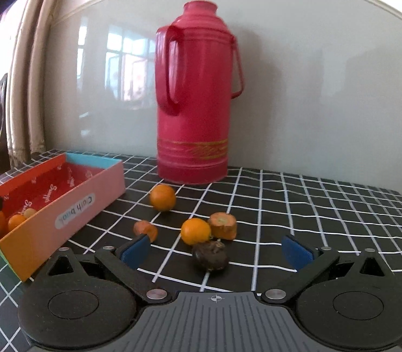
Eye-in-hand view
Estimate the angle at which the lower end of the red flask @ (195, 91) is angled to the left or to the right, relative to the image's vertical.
To the left by 2°
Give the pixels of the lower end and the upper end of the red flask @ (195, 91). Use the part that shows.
(194, 183) and (200, 0)
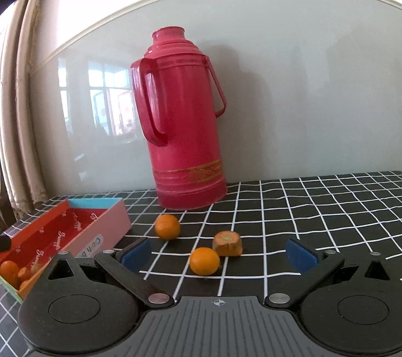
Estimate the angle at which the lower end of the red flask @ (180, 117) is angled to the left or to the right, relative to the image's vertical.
To the right by 8°
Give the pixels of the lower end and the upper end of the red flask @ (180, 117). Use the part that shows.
(195, 208) and (169, 26)
